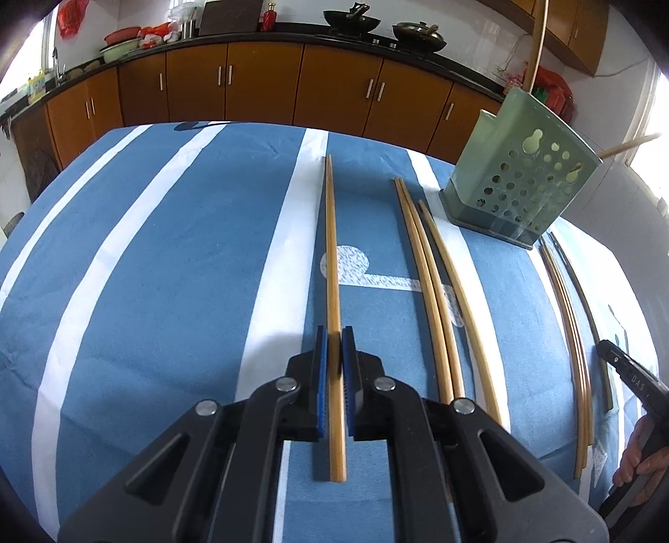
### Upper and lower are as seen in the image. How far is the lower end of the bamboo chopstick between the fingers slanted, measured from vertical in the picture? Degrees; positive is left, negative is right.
-2

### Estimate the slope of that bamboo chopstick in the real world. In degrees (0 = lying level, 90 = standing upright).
1 degree

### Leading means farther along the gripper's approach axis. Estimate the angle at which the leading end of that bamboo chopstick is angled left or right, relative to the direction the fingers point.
Left by 2 degrees

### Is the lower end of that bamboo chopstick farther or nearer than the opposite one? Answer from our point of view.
Nearer

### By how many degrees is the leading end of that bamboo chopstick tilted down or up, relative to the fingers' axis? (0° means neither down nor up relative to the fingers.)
Up by 37 degrees

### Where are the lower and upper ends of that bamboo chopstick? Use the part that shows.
338,482 and 328,155

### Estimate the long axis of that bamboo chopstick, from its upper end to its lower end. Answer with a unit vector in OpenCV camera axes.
[0.03, 0.79, -0.62]

